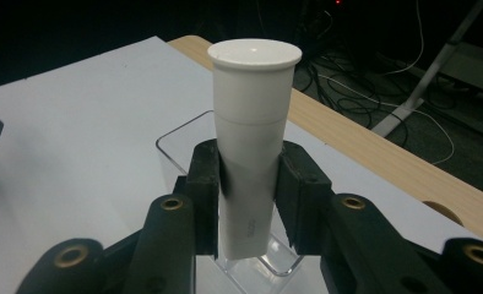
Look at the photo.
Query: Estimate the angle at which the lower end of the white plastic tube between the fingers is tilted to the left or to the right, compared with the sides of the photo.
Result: to the left by 2 degrees
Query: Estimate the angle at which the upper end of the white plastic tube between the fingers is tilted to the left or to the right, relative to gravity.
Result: to the left by 6 degrees
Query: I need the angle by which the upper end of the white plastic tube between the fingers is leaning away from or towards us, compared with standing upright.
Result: away from us by 14 degrees
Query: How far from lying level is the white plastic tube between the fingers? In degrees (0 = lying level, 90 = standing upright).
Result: 75 degrees
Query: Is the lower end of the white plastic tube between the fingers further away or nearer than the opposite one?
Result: further away
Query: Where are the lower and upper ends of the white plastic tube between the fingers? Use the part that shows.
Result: x=247, y=260 and x=255, y=39
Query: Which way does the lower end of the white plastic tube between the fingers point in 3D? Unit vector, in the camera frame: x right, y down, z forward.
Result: (-0.01, 0.84, 0.53)
